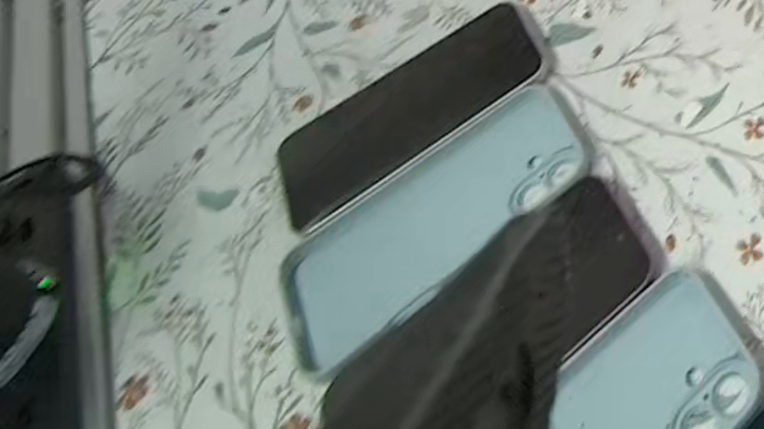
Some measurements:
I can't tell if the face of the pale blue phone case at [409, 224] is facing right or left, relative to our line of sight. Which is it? Left
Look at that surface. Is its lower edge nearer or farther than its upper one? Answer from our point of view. Nearer
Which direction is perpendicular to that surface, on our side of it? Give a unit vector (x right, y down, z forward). [-0.47, -0.50, -0.73]
